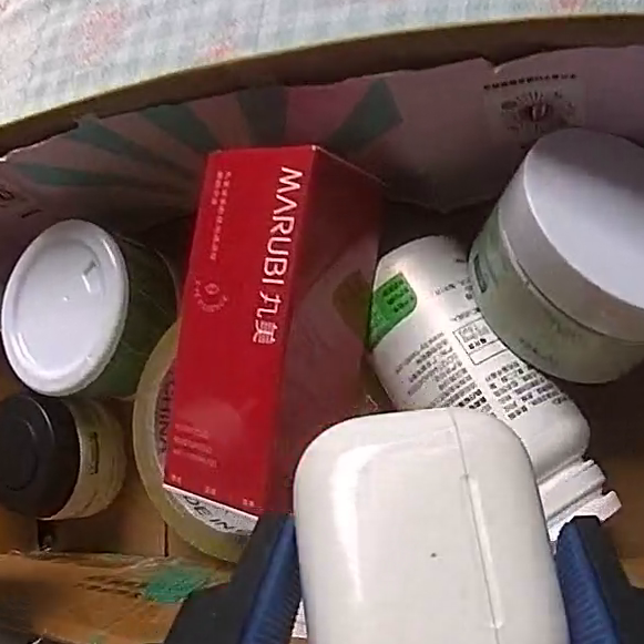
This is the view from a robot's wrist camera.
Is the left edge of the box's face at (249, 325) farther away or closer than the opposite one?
farther away
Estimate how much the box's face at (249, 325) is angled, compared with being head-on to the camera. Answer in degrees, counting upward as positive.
6
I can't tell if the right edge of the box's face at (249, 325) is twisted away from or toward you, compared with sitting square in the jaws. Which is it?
toward me
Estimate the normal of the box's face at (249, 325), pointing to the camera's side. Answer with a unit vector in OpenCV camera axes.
x=-0.54, y=-0.09, z=-0.84
